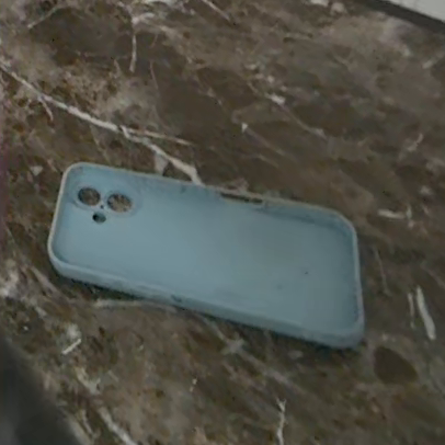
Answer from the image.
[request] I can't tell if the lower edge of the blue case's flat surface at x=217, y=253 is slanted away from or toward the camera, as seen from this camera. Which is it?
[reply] toward the camera
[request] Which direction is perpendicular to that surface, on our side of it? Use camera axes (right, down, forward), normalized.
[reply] (-0.02, -0.66, -0.75)
